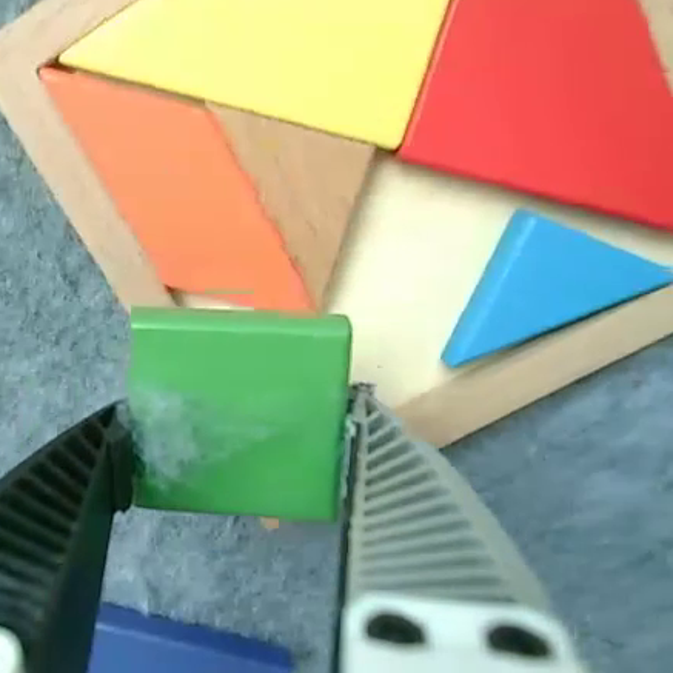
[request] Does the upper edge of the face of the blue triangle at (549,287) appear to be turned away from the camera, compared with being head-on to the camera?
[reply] nope
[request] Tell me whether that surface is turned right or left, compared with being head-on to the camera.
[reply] right
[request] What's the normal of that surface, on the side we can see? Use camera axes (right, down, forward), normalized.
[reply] (0.14, 0.31, -0.94)
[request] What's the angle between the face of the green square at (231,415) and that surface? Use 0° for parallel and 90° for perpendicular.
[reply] 10°
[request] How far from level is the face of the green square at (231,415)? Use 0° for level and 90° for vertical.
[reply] 9°
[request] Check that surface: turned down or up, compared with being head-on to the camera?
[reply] down
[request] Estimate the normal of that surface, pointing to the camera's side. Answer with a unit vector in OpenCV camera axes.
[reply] (0.10, 0.15, -0.98)
